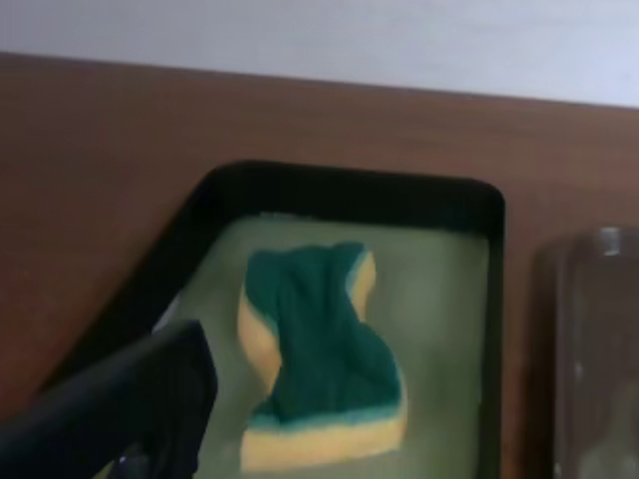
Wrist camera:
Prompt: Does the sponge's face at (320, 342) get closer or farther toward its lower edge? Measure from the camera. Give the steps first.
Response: Normal (right, down, forward): [-0.07, -0.75, -0.66]
Result: Closer.

